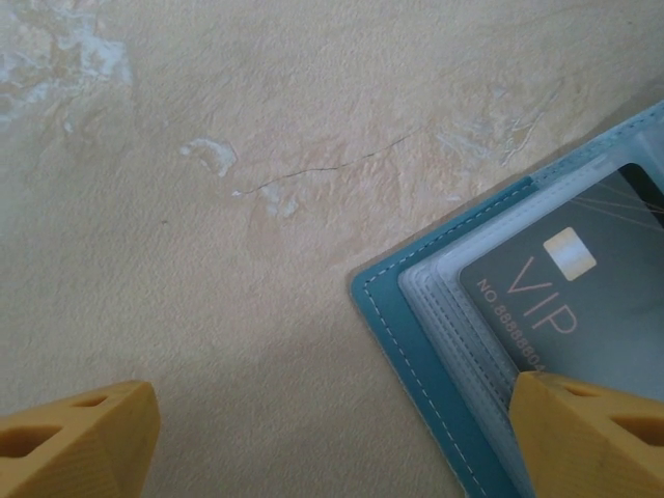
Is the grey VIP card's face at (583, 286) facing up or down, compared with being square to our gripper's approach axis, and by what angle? Up by 33 deg.
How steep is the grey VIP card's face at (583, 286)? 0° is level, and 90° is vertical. 2 deg.
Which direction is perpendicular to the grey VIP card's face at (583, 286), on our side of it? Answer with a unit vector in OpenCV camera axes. x=-0.01, y=-0.11, z=-0.99
